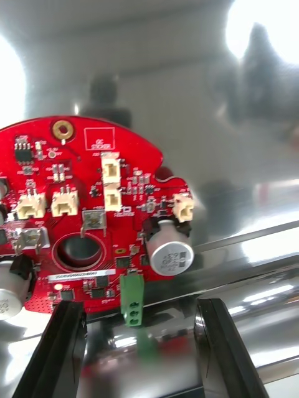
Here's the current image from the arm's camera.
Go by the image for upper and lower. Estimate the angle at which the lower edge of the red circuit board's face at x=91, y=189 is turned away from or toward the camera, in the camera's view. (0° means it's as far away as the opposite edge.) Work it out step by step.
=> Normal (right, down, forward): x=0.18, y=0.47, z=-0.86
Result: away by 26°
